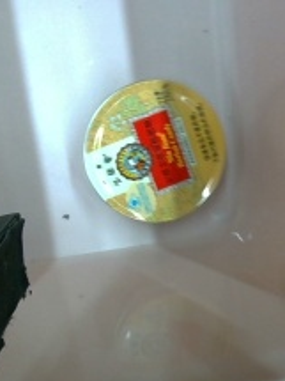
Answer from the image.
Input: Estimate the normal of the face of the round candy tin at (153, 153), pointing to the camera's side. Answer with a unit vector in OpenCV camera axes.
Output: [0.10, 0.13, -0.99]
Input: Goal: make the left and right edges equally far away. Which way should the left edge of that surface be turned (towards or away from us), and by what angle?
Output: turn it away from us by 7 degrees
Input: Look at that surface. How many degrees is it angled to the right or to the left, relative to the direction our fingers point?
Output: right by 3 degrees
